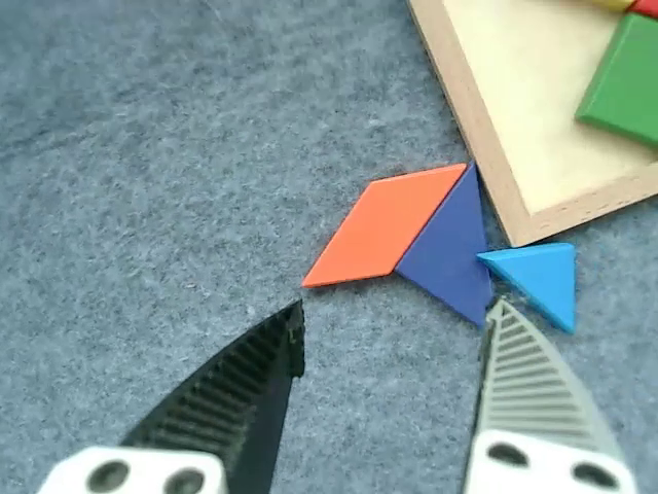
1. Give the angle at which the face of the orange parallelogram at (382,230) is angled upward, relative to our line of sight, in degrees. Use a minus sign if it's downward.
-4
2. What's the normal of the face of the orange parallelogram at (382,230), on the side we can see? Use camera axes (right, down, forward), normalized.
(-0.21, 0.10, -0.97)
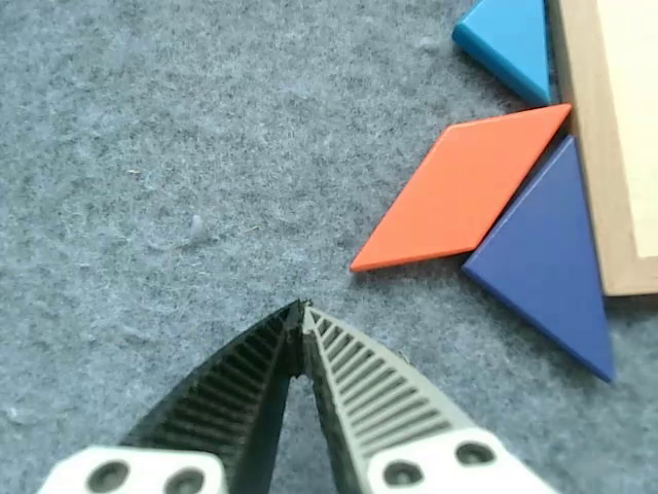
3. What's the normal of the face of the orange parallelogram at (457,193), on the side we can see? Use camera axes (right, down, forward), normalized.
(-0.13, -0.12, -0.98)
